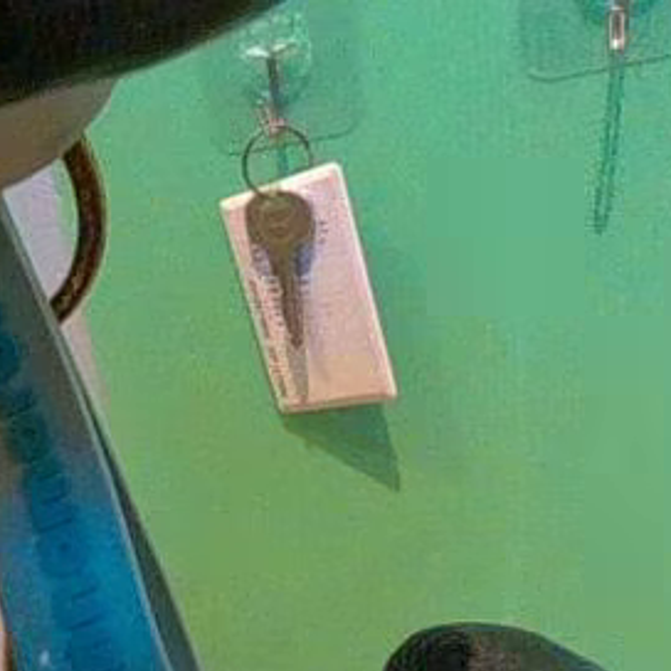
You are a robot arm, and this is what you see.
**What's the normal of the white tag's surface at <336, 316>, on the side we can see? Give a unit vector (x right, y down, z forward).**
[-0.45, 0.29, -0.84]

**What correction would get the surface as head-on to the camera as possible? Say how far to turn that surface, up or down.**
Turn it up by 18°.

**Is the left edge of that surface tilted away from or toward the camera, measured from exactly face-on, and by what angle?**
Away by 28°.

